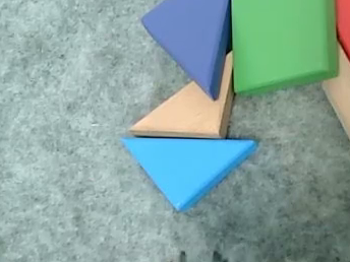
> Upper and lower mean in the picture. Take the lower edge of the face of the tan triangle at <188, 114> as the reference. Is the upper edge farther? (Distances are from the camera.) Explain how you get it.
Normal (right, down, forward): [-0.44, -0.44, -0.78]
Result: yes
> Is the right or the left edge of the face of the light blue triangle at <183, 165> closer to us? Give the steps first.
Normal (right, down, forward): [-0.35, -0.32, -0.88]
Result: right
